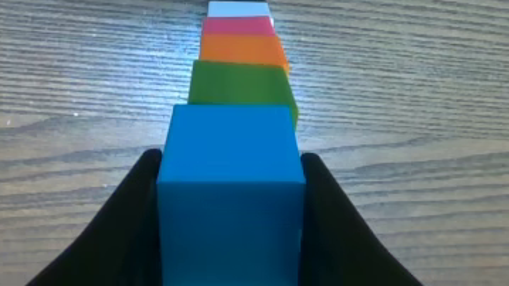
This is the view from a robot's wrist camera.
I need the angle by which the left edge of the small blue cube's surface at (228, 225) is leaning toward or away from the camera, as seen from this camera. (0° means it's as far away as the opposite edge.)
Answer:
Toward by 2 degrees
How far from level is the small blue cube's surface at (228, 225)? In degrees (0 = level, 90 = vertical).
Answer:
3 degrees
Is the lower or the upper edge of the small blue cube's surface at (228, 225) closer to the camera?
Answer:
Upper
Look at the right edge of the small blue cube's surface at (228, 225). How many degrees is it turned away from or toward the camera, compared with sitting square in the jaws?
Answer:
Away by 6 degrees
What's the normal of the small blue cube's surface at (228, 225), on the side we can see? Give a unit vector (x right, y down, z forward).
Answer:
[0.07, 0.45, -0.89]
